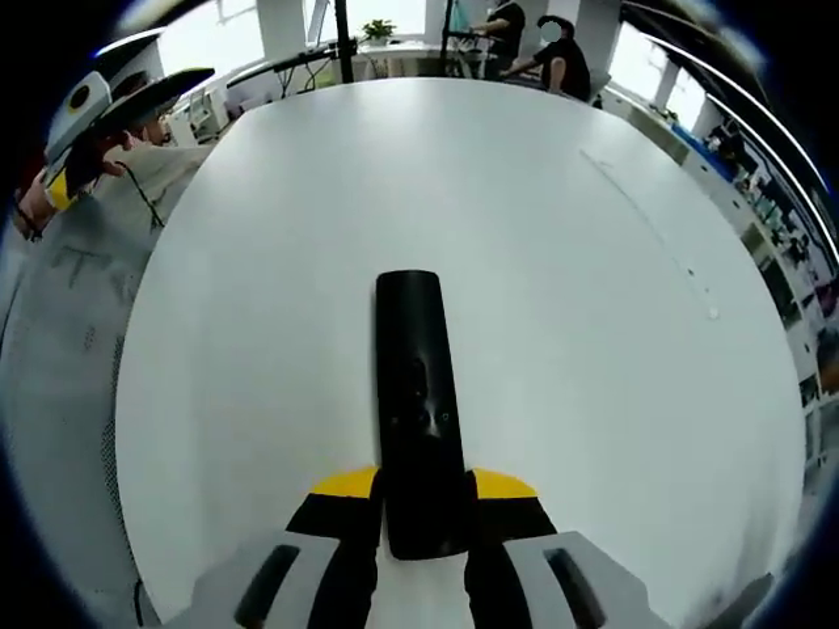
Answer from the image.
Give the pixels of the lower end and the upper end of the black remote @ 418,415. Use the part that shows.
430,558 and 408,270
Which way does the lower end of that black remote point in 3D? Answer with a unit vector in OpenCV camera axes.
[0.07, 0.86, -0.50]
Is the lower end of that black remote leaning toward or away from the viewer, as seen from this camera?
Toward
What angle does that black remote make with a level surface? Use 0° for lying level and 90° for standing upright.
1°
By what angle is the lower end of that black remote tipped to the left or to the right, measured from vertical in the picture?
4° right
